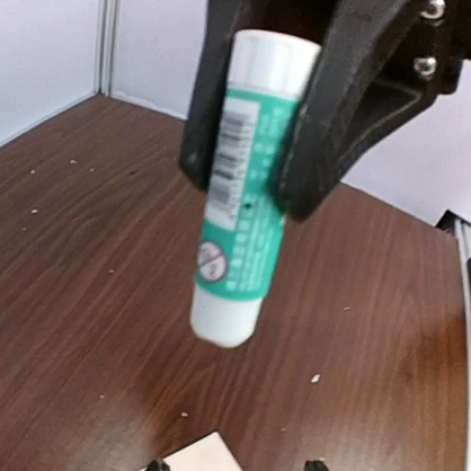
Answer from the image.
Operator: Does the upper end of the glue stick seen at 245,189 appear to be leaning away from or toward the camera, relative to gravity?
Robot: away
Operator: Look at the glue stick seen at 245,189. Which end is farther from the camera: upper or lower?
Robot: lower
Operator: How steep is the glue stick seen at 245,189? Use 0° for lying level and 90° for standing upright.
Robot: 70°
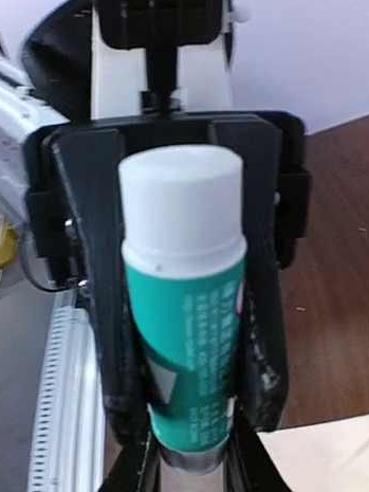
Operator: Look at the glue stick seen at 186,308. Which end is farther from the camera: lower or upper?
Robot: lower
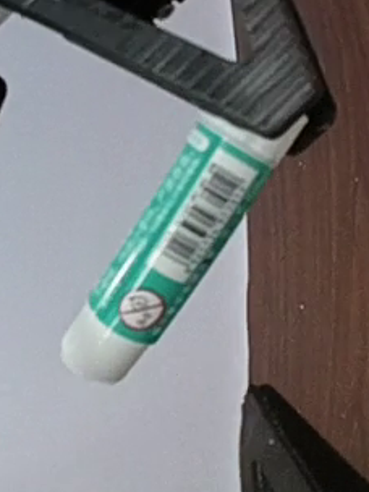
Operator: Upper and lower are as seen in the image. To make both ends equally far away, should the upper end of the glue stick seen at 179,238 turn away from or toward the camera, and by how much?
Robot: turn it away from the camera by 16°
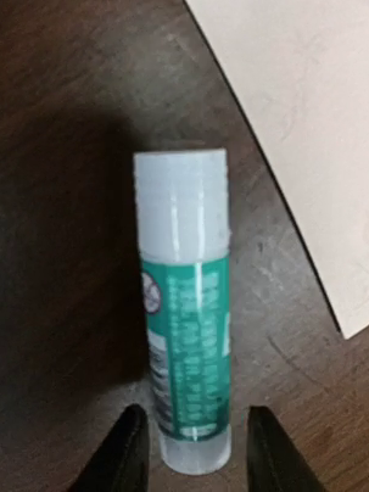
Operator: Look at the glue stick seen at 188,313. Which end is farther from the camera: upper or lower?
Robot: lower
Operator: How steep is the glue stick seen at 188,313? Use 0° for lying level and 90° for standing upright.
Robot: 0°
